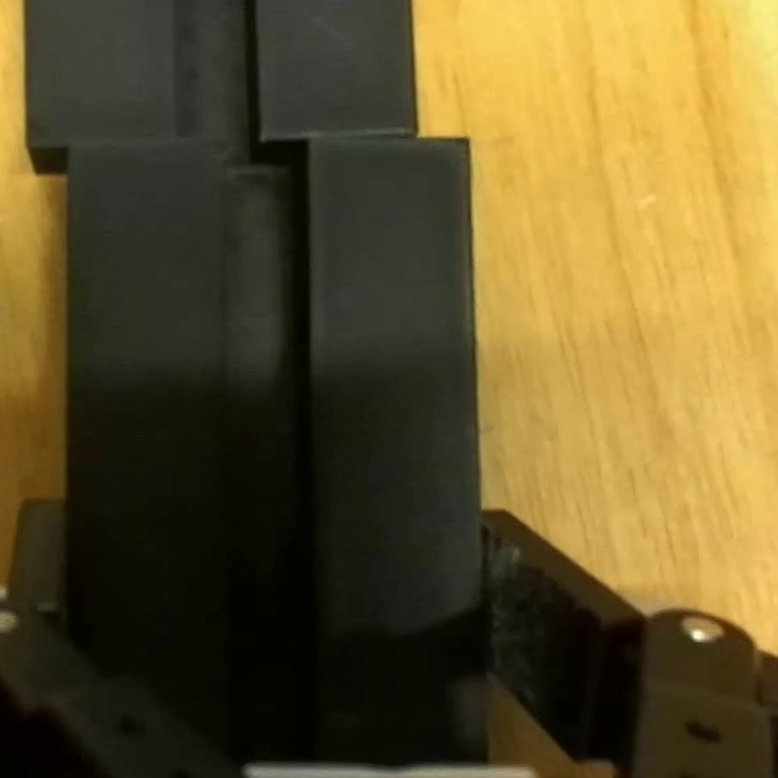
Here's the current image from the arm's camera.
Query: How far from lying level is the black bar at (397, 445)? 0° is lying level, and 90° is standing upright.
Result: 2°
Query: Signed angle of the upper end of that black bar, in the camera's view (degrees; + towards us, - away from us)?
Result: -2
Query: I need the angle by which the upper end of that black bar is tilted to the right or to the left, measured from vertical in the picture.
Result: To the left by 1°
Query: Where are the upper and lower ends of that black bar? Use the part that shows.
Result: (392, 133) and (403, 765)
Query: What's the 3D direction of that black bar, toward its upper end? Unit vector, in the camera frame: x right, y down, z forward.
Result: (-0.02, -1.00, 0.08)
